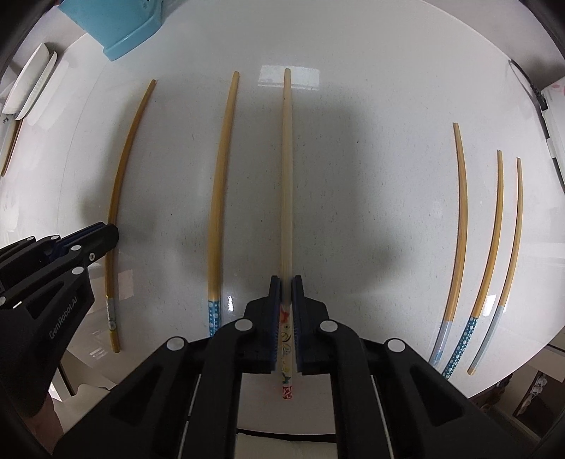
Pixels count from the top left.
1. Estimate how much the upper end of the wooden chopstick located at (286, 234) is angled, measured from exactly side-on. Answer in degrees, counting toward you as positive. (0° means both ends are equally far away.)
-2
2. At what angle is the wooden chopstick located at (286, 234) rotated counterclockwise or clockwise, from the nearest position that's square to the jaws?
0°
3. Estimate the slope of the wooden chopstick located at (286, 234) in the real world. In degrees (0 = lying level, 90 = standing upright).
2°
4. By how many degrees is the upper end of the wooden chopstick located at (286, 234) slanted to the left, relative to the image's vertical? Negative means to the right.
0
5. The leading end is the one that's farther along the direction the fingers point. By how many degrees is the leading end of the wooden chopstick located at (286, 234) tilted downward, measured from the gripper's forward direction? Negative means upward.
-73
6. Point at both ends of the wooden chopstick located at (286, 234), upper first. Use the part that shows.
(287, 68) and (286, 399)
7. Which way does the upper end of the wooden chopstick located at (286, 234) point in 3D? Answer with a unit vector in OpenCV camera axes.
[0.00, -1.00, 0.04]
